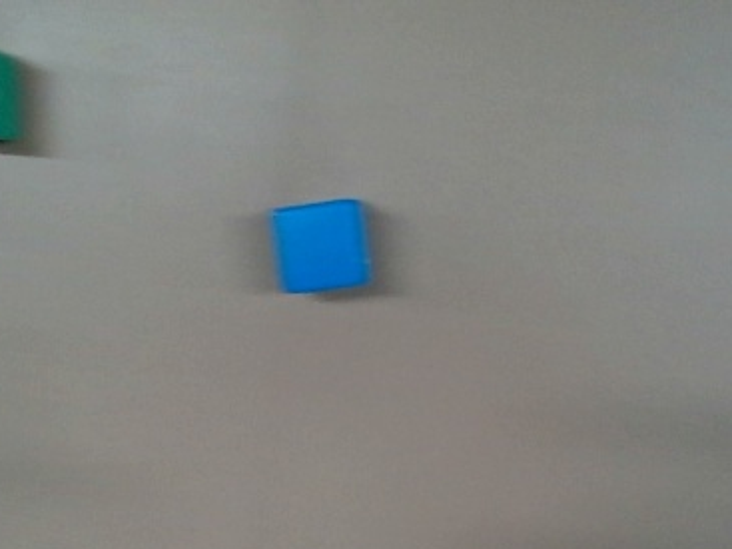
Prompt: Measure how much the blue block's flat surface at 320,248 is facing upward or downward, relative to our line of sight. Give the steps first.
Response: Normal (right, down, forward): [-0.10, 0.12, -0.99]
Result: Down by 5 degrees

